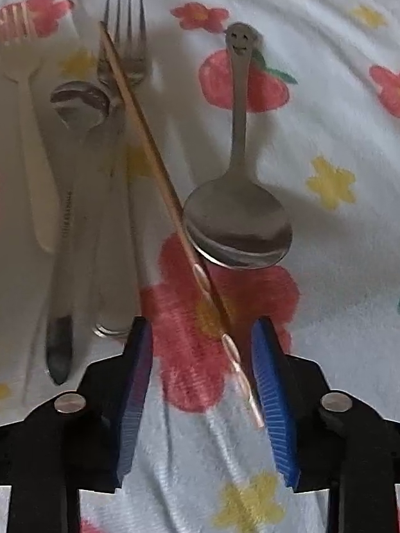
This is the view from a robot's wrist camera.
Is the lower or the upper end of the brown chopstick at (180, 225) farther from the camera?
The upper end.
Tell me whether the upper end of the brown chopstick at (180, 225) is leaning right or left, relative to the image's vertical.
Left.
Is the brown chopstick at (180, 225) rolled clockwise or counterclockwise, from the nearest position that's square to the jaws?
Counterclockwise.
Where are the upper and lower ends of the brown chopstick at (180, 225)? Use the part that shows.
(100, 23) and (264, 426)
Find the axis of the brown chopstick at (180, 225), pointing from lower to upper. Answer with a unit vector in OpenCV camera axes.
x=-0.37, y=-0.90, z=0.23
